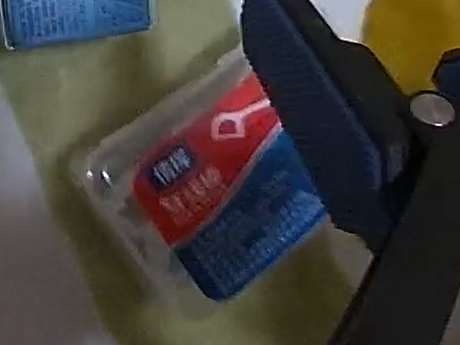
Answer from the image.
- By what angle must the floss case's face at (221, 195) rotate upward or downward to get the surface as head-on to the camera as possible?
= turn it upward by 4 deg
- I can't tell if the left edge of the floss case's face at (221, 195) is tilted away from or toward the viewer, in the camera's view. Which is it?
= toward the viewer
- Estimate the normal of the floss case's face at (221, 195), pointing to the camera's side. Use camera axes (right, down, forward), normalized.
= [0.47, 0.02, -0.88]
